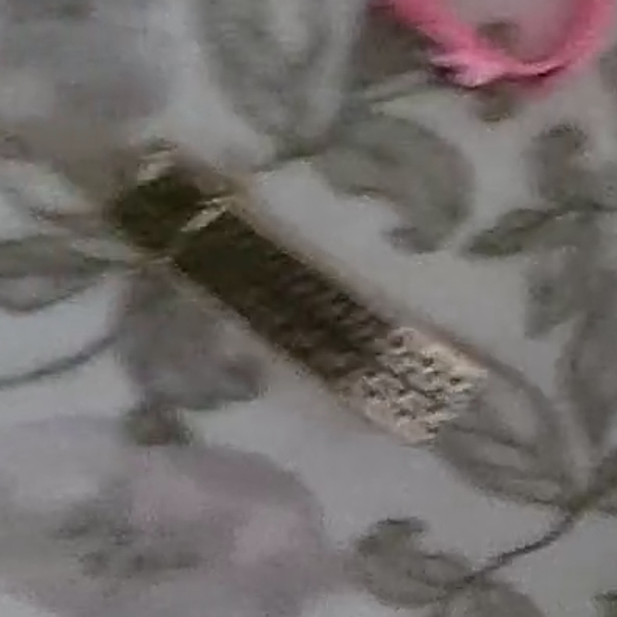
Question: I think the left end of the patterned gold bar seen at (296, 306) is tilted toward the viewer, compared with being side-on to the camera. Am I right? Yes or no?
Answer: yes

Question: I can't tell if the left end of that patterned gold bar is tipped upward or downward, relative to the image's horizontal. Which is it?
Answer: up

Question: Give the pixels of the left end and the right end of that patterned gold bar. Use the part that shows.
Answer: (134, 173) and (465, 425)

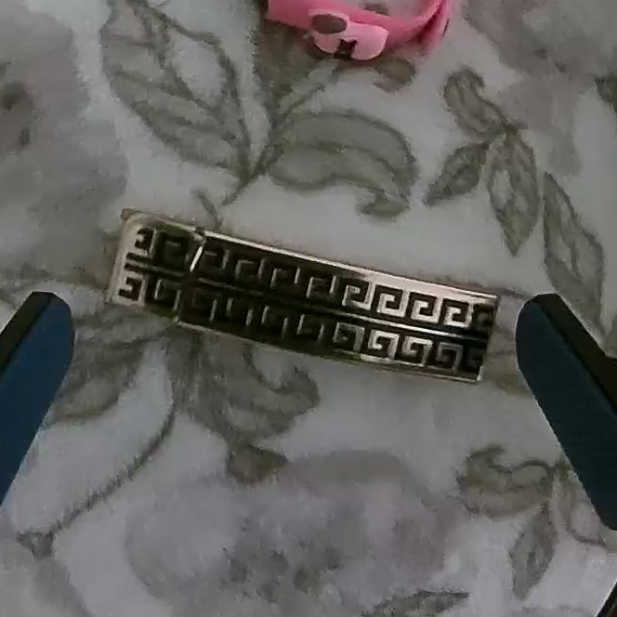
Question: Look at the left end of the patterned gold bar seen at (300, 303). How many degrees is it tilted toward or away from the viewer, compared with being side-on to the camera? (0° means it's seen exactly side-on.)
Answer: toward by 7 degrees

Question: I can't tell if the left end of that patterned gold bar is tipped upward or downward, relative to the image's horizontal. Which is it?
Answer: up

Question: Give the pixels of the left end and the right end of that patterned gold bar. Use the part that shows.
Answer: (113, 252) and (490, 342)

